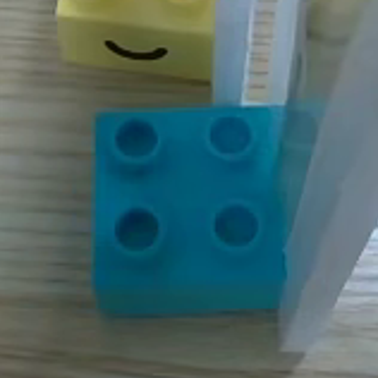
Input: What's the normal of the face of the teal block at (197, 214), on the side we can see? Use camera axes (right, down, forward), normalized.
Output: x=-0.01, y=-0.34, z=-0.94
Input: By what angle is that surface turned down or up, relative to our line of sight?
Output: 18 degrees up
